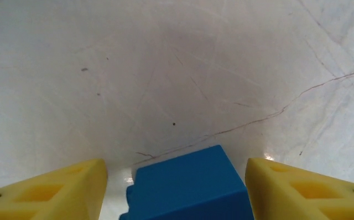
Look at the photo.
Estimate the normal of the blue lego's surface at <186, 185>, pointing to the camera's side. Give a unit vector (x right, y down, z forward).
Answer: [-0.24, -0.92, -0.30]
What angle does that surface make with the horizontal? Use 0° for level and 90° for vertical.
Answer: 88°
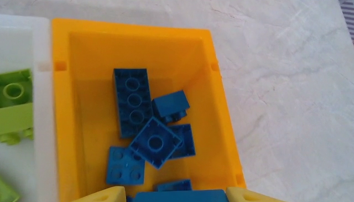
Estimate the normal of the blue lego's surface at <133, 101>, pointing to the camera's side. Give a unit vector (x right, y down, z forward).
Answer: [0.31, -0.32, -0.90]
